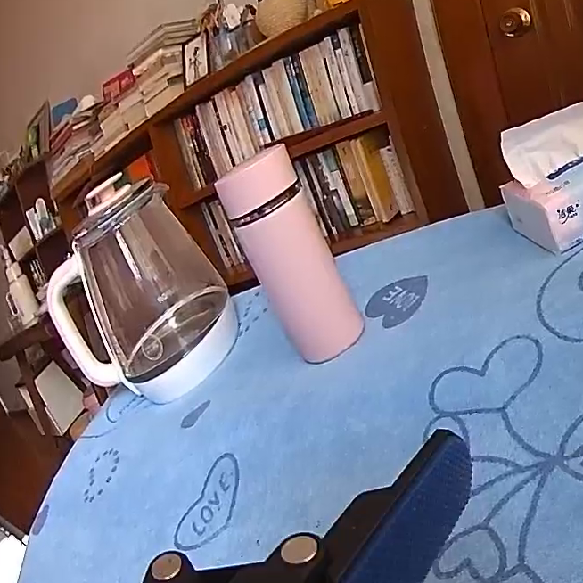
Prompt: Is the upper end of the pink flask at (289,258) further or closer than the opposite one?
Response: closer

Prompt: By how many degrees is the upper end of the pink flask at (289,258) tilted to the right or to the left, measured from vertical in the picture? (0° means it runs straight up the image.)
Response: 26 degrees to the left

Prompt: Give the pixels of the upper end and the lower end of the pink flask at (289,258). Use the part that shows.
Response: (246,159) and (340,353)

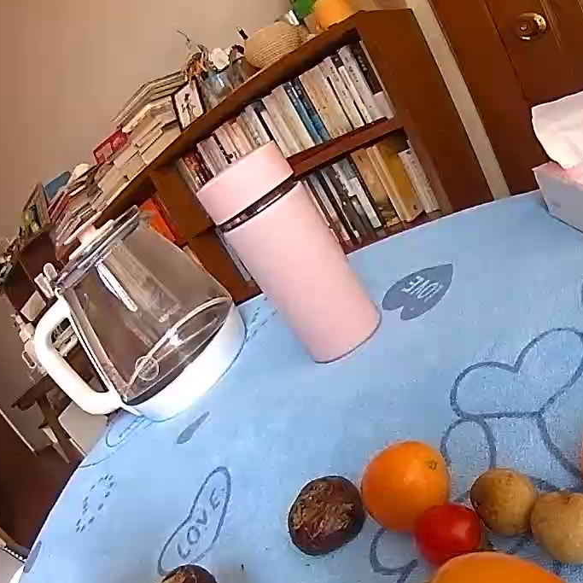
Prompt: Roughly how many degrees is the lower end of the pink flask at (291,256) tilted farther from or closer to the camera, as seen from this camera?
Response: 13 degrees farther from the camera

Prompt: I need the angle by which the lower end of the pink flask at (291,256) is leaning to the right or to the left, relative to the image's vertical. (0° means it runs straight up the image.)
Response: 32 degrees to the right

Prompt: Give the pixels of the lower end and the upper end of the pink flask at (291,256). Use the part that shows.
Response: (351,350) and (234,163)

